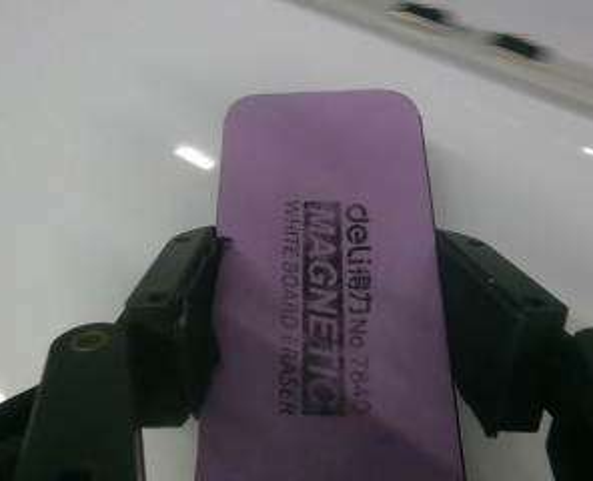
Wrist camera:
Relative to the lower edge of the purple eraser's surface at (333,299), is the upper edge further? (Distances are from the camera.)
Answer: yes
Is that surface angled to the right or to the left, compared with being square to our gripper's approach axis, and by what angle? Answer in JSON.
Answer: {"direction": "left", "degrees": 7}
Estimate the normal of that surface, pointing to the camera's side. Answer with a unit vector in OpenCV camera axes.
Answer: x=-0.05, y=-0.33, z=-0.94
